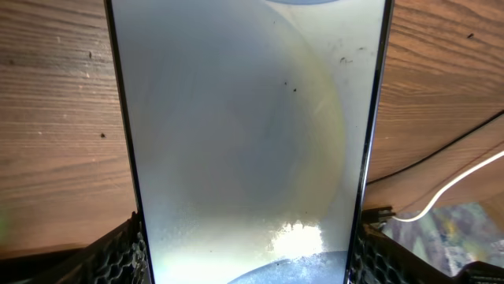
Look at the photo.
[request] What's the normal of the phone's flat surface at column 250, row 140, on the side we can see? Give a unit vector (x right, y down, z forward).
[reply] [0.02, 0.37, -0.93]
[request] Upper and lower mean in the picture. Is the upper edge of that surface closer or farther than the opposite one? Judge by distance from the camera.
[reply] closer
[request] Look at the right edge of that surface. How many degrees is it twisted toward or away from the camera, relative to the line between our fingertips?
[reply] 1° away from the camera
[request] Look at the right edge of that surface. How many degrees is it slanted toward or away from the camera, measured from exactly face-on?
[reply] 1° away from the camera
